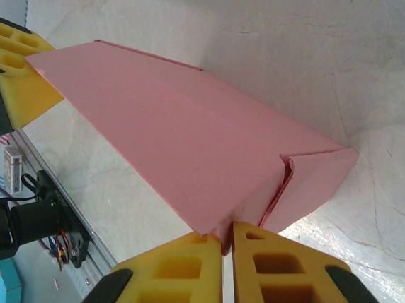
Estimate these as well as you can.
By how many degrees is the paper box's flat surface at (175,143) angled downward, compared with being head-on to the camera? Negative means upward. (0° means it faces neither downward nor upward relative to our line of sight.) -51
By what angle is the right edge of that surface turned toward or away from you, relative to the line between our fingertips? Away by 8°.
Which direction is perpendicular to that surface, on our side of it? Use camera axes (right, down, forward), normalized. x=0.07, y=-0.76, z=-0.65
